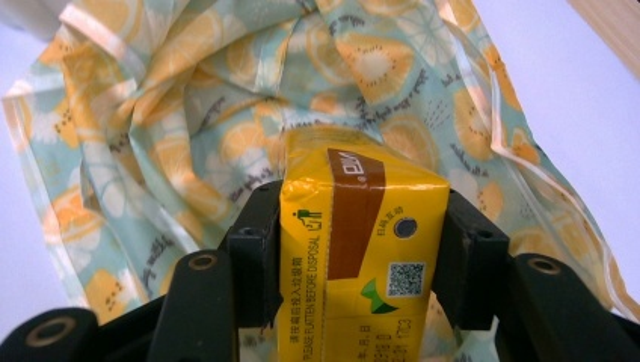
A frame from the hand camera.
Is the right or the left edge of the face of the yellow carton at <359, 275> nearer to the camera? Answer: left
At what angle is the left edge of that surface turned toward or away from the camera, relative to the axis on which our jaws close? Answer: toward by 4°
